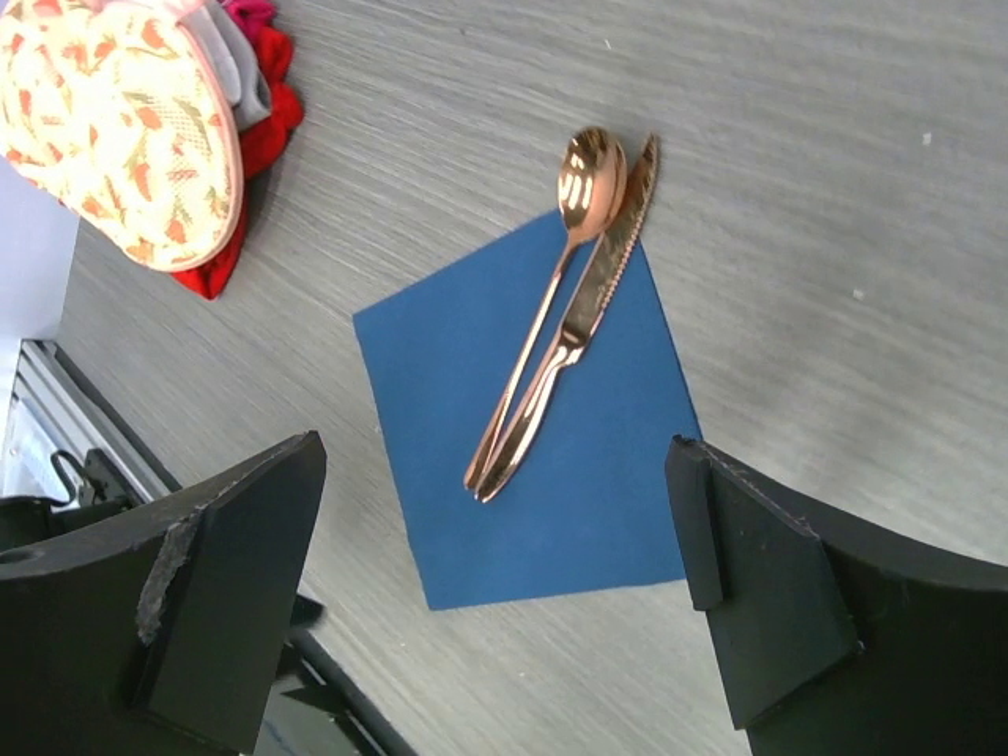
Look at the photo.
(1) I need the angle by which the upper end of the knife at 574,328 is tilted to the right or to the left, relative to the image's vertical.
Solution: right by 27°
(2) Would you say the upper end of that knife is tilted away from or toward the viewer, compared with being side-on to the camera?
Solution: toward
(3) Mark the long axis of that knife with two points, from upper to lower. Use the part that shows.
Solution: 669,141 and 485,502
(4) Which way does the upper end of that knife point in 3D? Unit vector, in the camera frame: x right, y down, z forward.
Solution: x=0.41, y=-0.85, z=-0.31
